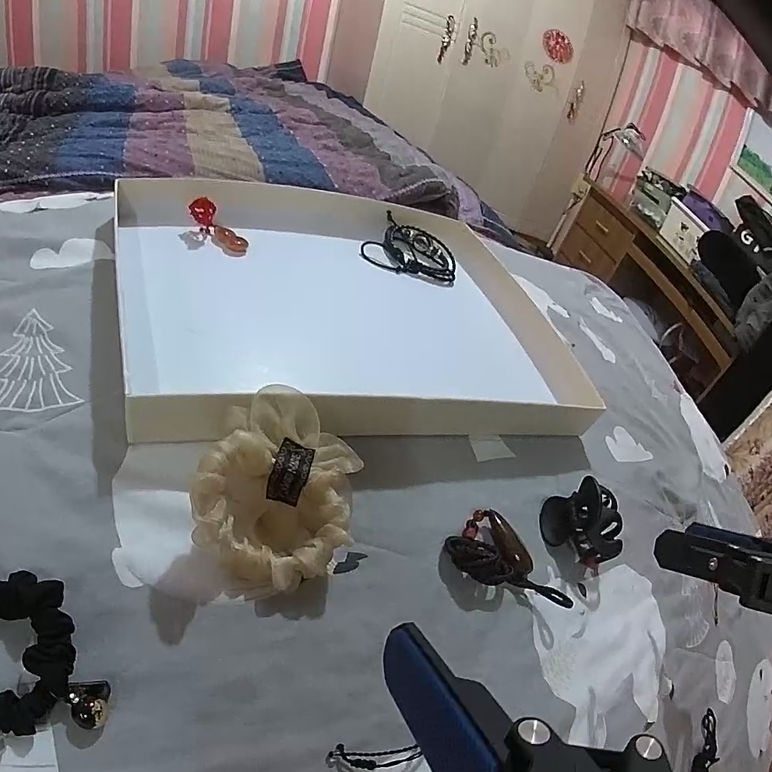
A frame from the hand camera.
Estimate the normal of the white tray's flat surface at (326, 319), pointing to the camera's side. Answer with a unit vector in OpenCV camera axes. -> [0.40, -0.66, -0.63]
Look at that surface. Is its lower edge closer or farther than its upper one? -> closer
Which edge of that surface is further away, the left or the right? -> the right edge
